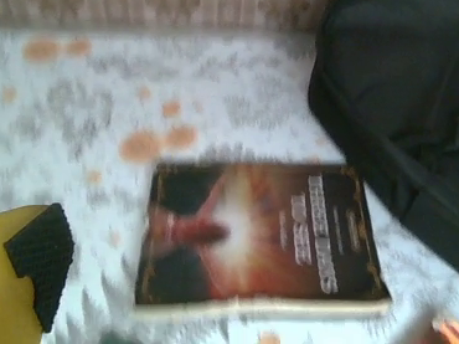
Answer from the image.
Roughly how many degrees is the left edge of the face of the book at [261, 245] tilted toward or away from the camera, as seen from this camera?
6° toward.
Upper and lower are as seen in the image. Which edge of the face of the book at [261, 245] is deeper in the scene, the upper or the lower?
Upper.
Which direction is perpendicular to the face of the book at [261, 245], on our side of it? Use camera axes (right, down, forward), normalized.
x=0.05, y=-0.57, z=-0.82
